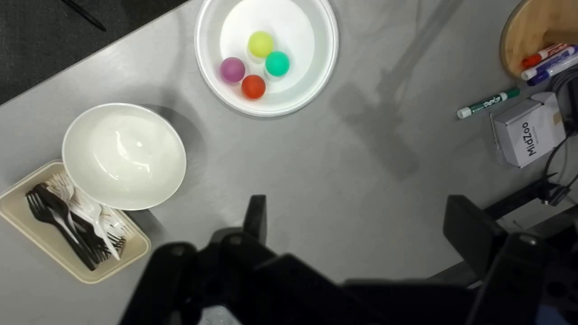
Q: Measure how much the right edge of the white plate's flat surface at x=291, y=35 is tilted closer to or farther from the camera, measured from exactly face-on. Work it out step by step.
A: Normal (right, down, forward): [0.13, 0.38, -0.91]
Result: Farther by 8 deg.
